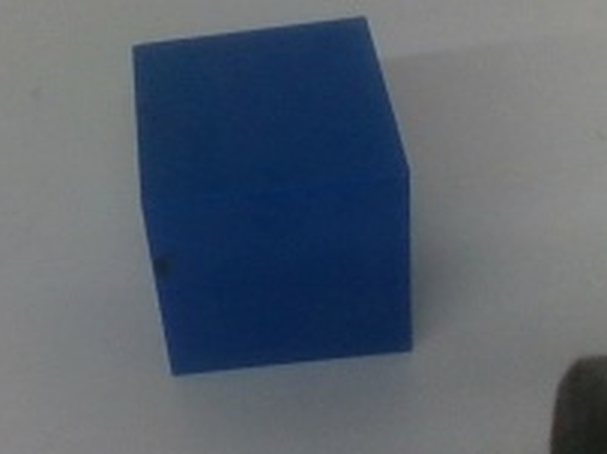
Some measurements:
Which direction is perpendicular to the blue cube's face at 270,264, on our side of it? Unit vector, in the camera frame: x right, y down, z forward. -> (0.15, 0.73, -0.67)
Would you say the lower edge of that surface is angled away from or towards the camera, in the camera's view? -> Away from the camera.
